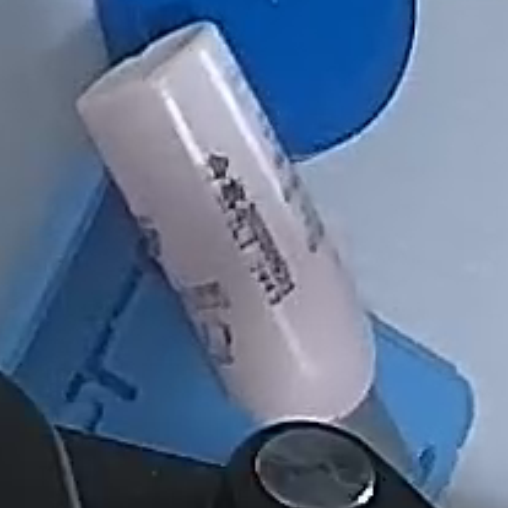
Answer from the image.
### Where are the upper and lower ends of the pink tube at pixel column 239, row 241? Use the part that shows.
column 138, row 50 and column 334, row 434

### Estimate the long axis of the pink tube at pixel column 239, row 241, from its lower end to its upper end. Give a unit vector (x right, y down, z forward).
x=-0.46, y=-0.84, z=-0.27

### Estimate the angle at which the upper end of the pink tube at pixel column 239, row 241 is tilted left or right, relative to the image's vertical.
27 degrees left

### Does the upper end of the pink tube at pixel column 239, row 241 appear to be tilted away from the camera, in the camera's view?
no

